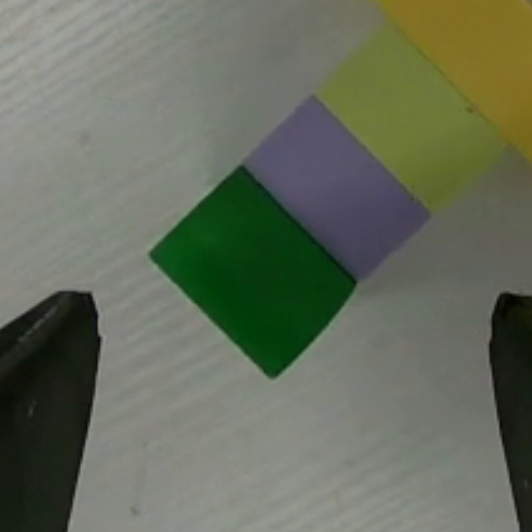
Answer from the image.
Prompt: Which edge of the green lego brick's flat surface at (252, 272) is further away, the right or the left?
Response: The right edge

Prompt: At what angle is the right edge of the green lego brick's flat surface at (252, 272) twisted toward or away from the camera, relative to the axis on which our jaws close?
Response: Away from the camera by 19 deg

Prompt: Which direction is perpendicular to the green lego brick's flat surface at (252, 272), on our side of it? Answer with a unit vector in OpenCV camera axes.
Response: x=0.28, y=-0.11, z=-0.95

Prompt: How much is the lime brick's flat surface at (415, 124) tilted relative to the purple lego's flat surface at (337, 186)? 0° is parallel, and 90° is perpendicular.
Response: 4 deg

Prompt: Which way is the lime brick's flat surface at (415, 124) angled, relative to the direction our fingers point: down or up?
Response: Up

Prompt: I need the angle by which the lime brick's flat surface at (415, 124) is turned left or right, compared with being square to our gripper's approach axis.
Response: Left by 10 deg

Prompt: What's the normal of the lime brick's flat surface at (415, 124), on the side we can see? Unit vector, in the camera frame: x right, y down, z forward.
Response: x=-0.18, y=0.27, z=-0.95

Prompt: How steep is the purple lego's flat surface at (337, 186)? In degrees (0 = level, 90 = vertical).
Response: 4 deg

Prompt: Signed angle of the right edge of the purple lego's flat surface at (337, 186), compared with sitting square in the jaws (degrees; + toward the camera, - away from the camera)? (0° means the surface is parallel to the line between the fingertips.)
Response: 5

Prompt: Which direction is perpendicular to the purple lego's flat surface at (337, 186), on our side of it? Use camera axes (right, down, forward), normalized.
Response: x=-0.13, y=0.23, z=-0.96

